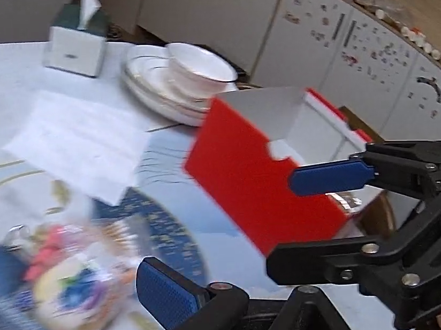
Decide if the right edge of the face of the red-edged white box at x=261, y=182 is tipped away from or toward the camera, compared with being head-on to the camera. Toward the camera
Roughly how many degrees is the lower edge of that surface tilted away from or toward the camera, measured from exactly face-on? Away from the camera by 14 degrees
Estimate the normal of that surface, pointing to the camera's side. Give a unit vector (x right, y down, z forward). [-0.60, 0.18, -0.78]
